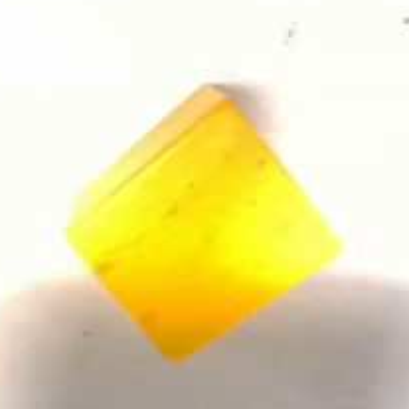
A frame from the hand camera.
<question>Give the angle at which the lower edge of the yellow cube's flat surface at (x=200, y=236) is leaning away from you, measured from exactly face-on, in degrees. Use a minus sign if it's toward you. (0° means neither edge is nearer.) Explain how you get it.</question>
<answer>Normal (right, down, forward): (0.12, 0.16, -0.98)
Result: 11</answer>
